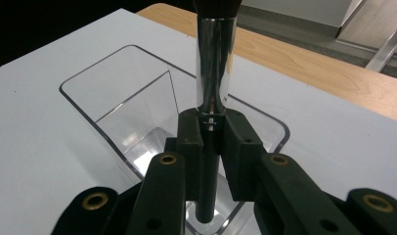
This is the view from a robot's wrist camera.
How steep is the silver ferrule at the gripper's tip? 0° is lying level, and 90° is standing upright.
70 degrees
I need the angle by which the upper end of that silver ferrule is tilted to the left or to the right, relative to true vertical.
5 degrees to the right
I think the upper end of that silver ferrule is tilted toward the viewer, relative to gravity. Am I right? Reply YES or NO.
NO
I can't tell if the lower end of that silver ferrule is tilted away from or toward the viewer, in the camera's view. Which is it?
Away from the viewer
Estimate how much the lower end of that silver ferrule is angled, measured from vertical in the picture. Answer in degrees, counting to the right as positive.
-4
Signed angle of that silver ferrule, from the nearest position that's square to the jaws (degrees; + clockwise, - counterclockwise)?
0
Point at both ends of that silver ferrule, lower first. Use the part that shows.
211,115 and 217,17
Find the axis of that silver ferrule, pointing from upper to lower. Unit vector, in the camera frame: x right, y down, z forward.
(-0.02, 0.85, 0.52)
